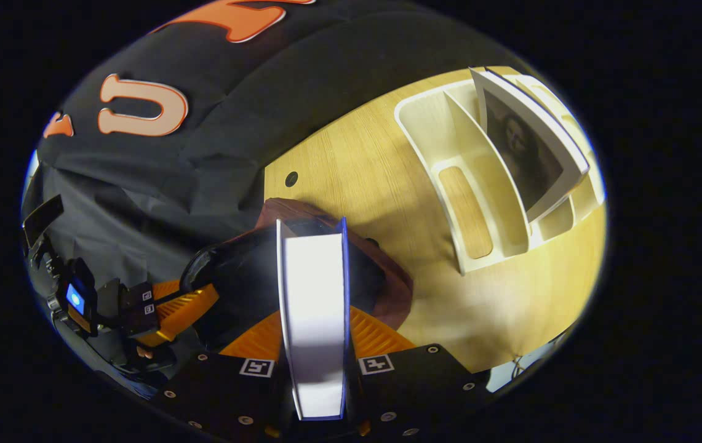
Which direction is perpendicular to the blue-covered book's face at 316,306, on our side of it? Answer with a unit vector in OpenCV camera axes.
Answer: (0.11, -0.23, -0.97)
